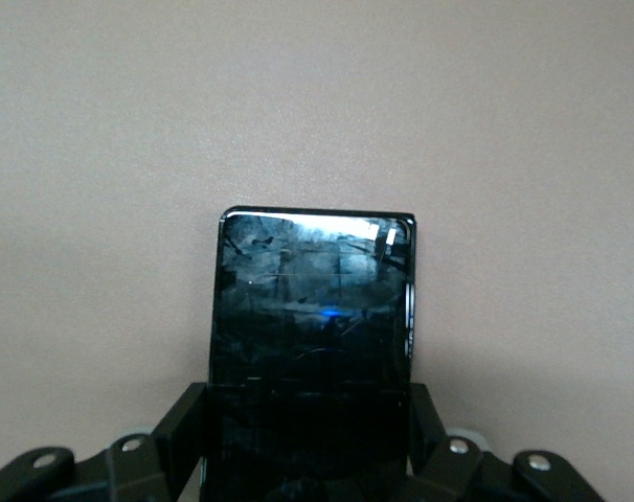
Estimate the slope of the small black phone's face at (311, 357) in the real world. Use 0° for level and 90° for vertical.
0 degrees

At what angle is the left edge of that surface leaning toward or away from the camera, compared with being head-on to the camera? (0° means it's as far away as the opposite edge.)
Away from the camera by 4 degrees

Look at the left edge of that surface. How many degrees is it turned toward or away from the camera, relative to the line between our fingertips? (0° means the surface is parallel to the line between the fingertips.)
0 degrees

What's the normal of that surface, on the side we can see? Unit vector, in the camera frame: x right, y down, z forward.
(-0.05, -0.08, -1.00)

